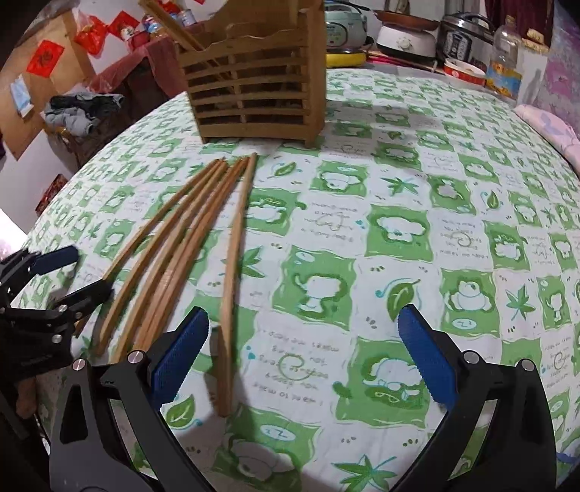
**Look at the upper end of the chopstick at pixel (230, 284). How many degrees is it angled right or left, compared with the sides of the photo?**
6° right.

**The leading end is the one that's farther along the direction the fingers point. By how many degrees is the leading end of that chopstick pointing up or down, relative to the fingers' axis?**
38° up.

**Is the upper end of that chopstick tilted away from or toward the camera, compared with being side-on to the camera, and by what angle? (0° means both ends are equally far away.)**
36° away.

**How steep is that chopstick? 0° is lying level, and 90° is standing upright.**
0°.

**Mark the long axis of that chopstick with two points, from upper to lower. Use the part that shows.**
(252, 153) and (223, 416)

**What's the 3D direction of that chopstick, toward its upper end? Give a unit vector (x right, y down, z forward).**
x=-0.02, y=-0.81, z=0.59

